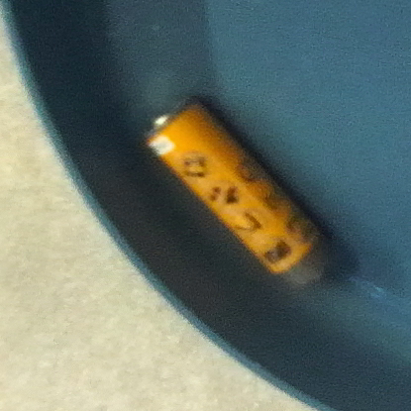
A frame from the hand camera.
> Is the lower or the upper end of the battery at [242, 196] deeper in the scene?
lower
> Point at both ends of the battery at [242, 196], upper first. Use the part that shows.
[162, 114] and [319, 276]
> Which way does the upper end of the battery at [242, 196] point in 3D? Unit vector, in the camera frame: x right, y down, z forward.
(-0.68, -0.70, -0.20)
